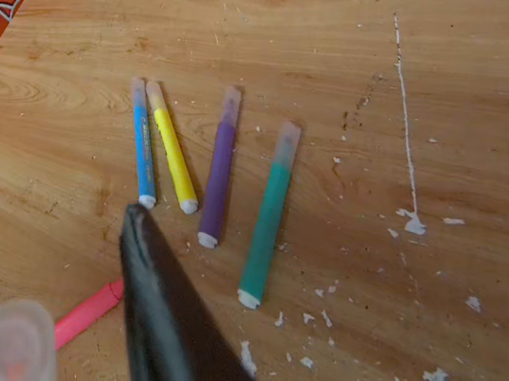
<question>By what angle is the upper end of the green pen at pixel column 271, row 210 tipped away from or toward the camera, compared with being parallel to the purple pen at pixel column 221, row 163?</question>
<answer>toward the camera by 2°</answer>
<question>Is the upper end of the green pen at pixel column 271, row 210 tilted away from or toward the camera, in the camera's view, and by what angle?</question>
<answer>away from the camera by 19°</answer>
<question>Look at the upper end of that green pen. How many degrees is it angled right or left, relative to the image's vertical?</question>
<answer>right by 14°</answer>
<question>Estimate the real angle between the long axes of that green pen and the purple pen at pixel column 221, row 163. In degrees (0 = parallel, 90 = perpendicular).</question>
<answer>8°</answer>
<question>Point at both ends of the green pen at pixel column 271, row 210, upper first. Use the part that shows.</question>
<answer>column 293, row 123 and column 247, row 307</answer>
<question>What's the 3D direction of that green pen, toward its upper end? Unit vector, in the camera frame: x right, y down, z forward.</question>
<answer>(0.33, -0.89, 0.33)</answer>
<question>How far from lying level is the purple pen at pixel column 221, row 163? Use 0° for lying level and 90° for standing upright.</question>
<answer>0°</answer>
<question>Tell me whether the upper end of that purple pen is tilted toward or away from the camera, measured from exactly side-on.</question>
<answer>away from the camera</answer>
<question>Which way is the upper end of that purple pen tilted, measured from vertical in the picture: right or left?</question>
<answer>right</answer>
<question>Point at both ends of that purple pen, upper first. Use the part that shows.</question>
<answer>column 234, row 87 and column 207, row 247</answer>
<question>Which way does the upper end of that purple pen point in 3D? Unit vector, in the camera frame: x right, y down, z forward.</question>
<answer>(0.19, -0.91, 0.37)</answer>
